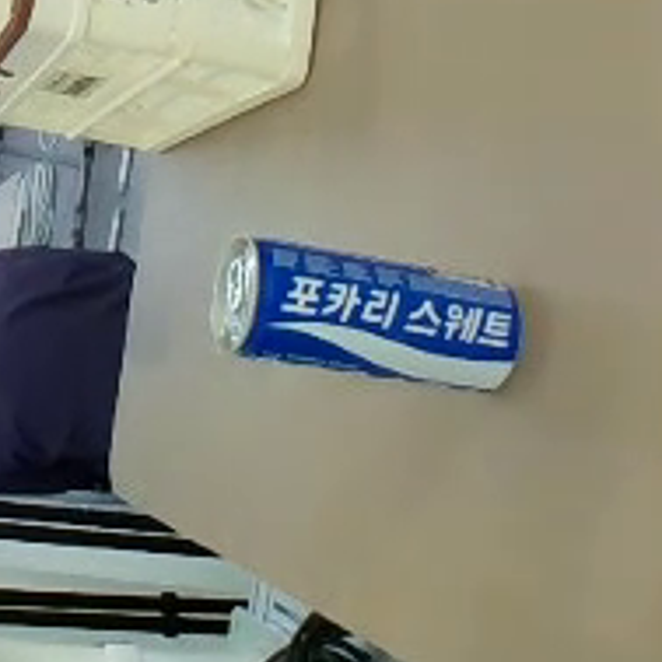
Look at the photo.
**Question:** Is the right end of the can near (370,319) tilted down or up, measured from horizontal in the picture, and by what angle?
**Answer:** 11 deg down.

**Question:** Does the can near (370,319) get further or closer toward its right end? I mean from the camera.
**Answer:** Further.

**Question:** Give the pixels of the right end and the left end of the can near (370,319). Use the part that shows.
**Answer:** (523,350) and (216,290)

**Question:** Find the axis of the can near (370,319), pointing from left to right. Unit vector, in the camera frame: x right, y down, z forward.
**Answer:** (0.96, 0.18, 0.19)

